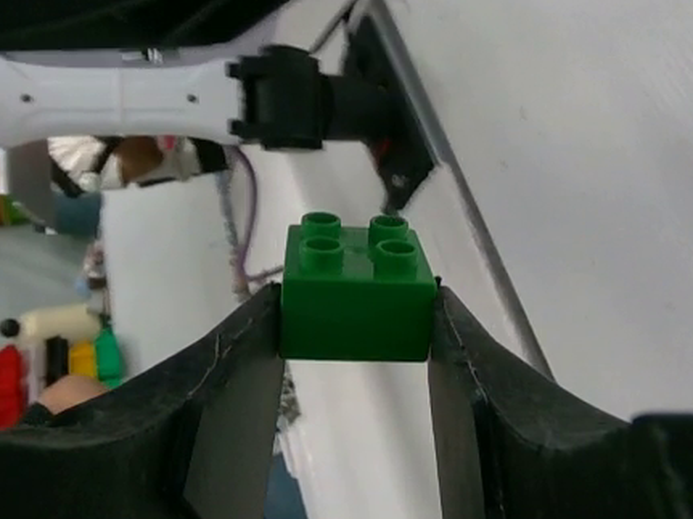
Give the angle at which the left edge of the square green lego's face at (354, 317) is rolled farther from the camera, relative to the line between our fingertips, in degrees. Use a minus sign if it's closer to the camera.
-3

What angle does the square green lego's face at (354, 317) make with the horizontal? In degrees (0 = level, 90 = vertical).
66 deg.

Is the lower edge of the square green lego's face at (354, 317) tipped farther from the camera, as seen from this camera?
Yes.

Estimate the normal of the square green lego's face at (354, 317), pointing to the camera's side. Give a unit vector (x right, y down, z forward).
(-0.01, 0.42, -0.91)

